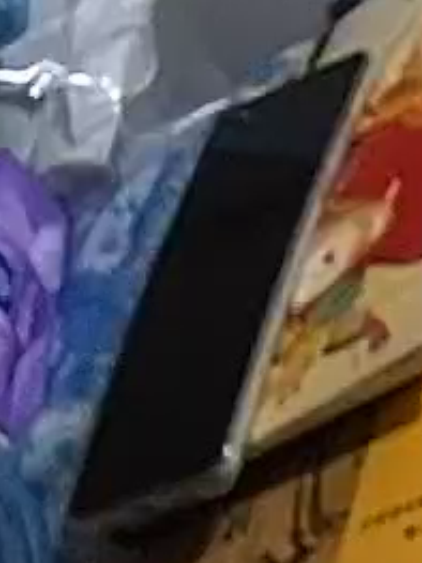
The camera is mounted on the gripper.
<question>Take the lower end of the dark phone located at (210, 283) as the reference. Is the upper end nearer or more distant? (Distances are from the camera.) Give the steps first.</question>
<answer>Ends: upper (321, 39); lower (119, 536)
Axis, lower to upper (right, down, forward): [0.32, -0.77, 0.56]
Result: more distant</answer>
